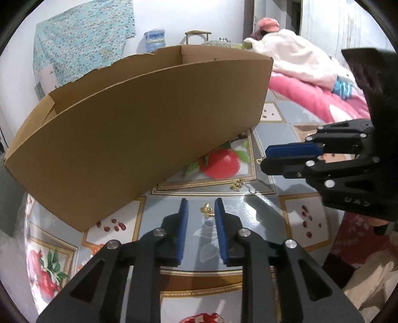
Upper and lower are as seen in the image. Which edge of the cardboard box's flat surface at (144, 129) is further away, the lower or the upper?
The lower edge.
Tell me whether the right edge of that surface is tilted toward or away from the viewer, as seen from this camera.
Away from the viewer.
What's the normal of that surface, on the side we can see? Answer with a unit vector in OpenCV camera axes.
(0.63, 0.60, -0.49)
